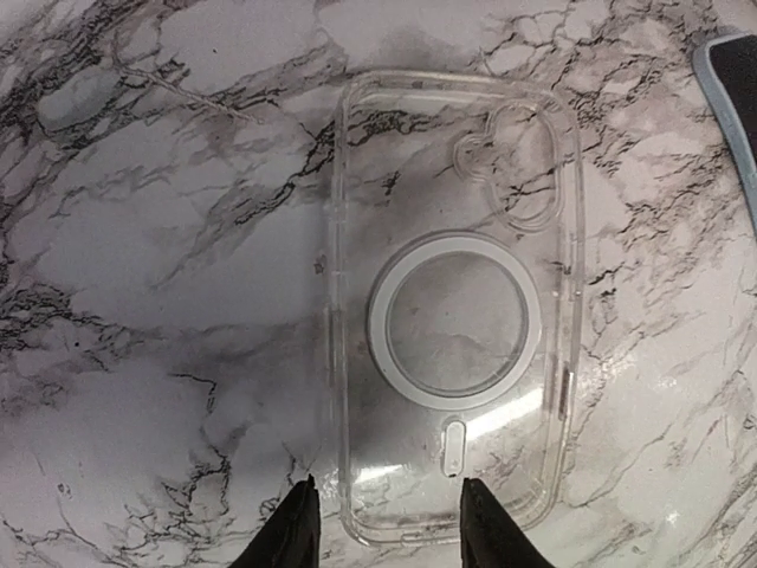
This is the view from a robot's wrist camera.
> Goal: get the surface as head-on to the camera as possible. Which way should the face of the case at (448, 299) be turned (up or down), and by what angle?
Turn it 5 degrees up
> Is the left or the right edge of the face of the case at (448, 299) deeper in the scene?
The right edge
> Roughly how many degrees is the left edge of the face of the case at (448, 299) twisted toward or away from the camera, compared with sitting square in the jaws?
6 degrees toward the camera
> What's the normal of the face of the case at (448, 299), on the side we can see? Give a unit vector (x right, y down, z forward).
(0.07, 0.05, -1.00)
